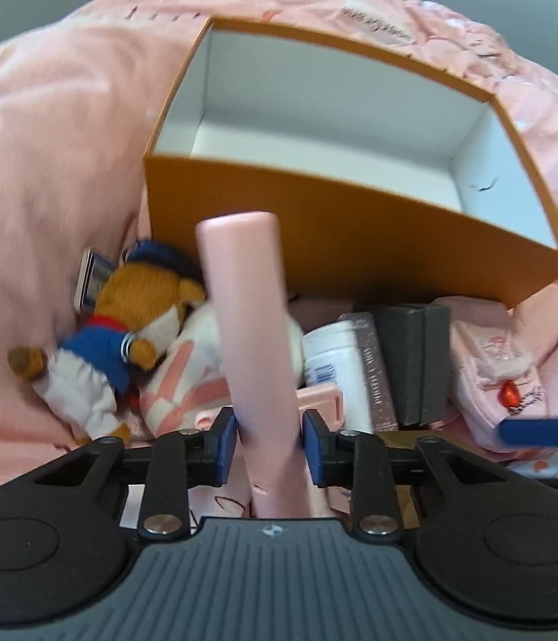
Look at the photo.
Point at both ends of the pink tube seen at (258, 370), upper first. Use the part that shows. (235, 214) and (283, 524)
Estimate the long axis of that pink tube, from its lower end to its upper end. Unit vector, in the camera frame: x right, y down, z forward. x=-0.12, y=-0.95, z=-0.29
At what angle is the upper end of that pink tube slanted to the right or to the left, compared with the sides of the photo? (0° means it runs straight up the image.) Left by 9 degrees
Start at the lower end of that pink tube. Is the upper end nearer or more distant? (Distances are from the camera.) Nearer
